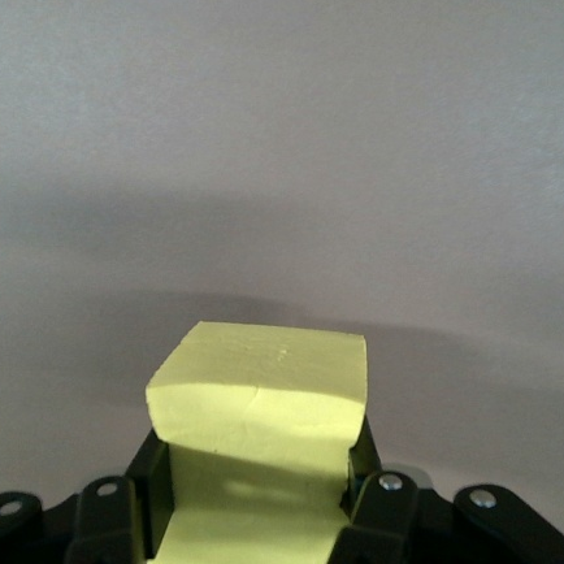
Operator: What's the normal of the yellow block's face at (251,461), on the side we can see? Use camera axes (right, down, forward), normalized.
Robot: x=-0.12, y=0.22, z=-0.97
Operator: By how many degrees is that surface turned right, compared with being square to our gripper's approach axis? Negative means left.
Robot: -6
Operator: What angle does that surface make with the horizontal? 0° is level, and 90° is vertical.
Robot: 3°
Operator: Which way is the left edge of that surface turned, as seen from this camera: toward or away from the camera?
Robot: Away
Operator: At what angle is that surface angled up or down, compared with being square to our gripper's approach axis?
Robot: 3° down
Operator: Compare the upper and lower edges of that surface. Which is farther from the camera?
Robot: Lower
